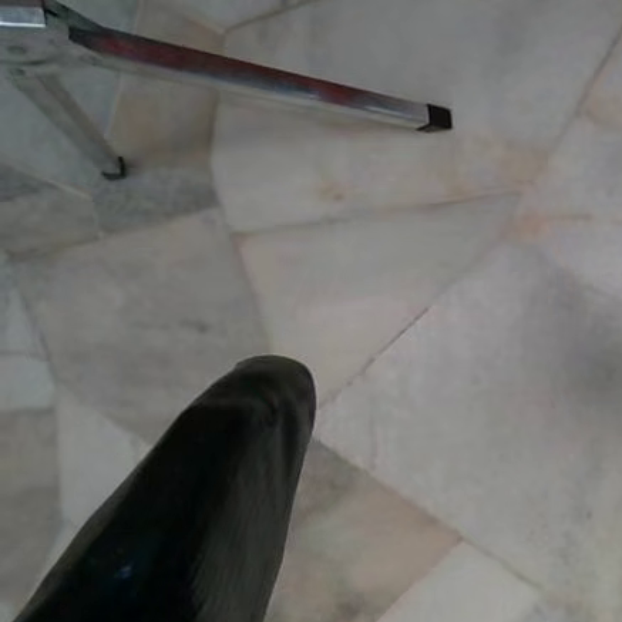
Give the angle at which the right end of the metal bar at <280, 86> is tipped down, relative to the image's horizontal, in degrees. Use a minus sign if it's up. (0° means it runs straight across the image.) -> 12
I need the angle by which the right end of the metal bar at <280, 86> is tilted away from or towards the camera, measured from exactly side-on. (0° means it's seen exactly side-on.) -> 32 degrees away from the camera
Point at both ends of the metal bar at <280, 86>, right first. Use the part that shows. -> <451, 122> and <70, 40>
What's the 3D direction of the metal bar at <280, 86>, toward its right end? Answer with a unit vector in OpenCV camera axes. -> (0.84, -0.09, 0.53)
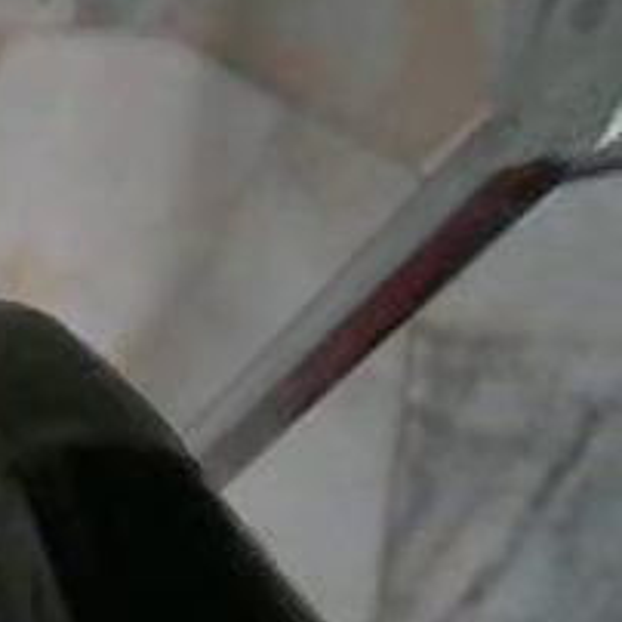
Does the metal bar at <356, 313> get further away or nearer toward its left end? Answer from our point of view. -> further away
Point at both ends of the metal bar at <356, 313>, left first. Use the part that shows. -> <195, 468> and <539, 137>
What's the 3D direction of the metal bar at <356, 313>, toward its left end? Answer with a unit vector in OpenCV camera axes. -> (-0.50, 0.57, 0.65)
